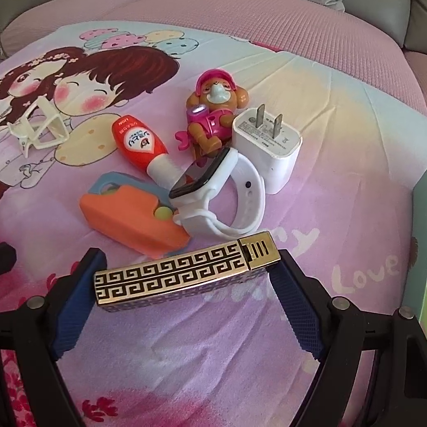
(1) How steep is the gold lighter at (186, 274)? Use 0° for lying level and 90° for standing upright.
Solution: 5°
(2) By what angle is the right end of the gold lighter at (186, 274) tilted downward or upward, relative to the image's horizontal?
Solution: up by 15°
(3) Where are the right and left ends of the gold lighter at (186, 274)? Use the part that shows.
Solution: (276, 246) and (95, 295)
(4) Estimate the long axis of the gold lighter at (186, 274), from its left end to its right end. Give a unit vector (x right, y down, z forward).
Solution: (0.93, -0.24, 0.26)
